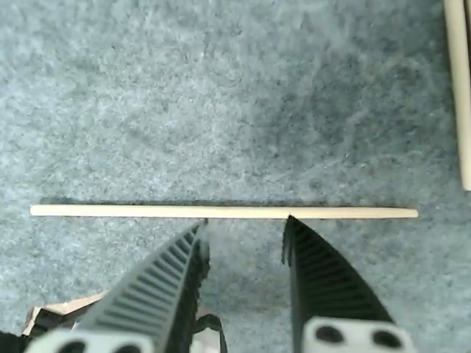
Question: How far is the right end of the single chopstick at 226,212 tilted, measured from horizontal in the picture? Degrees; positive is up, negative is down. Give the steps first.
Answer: Ends: right 418,214; left 30,210
Result: -1

